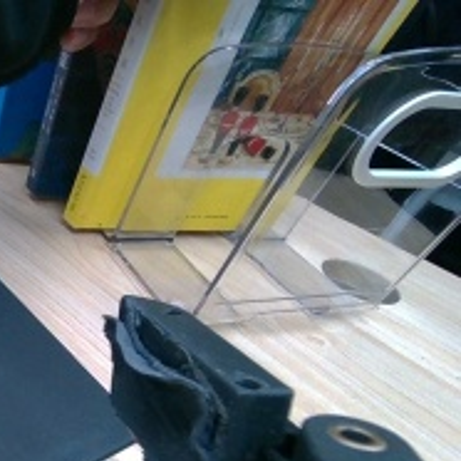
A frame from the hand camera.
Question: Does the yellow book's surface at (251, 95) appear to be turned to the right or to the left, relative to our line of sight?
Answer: to the right

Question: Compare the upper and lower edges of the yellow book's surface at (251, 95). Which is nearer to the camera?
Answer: the upper edge

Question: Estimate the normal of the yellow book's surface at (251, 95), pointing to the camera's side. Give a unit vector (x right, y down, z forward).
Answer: x=0.53, y=0.59, z=-0.61

